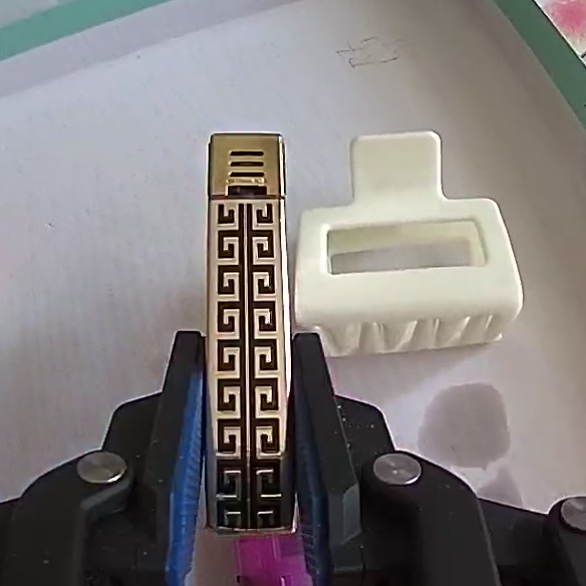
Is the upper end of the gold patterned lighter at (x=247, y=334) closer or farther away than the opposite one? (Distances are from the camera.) farther away
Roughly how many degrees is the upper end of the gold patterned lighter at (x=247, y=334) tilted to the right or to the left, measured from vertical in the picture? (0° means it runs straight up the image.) left by 1°
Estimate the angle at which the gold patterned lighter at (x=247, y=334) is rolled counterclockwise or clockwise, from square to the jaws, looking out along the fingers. CCW by 1°
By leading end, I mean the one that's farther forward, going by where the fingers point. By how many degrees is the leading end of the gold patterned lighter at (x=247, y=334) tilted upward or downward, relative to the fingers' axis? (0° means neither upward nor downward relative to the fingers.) up by 46°
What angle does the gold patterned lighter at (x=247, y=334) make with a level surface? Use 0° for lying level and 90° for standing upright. 4°
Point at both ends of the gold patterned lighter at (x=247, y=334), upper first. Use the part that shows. (x=244, y=132) and (x=250, y=534)
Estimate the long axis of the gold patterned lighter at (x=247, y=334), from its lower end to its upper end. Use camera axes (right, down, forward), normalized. x=-0.05, y=-0.94, z=0.33
